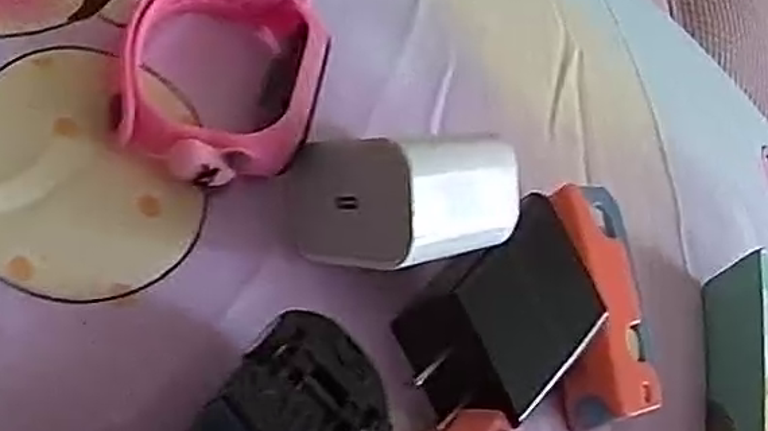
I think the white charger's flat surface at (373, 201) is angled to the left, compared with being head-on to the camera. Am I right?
yes
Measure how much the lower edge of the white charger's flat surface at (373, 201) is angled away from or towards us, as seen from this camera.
4 degrees away from us
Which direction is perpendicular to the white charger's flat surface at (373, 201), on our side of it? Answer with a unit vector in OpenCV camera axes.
[-0.67, 0.06, -0.74]
